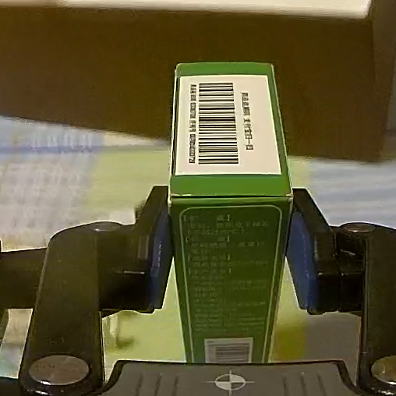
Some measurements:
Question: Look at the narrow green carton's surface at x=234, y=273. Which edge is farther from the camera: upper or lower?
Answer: the lower edge

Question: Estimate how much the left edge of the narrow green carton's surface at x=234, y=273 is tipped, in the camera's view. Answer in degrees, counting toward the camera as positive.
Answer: 0

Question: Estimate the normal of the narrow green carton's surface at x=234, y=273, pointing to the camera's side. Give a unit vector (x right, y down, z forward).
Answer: [-0.05, 0.73, -0.68]

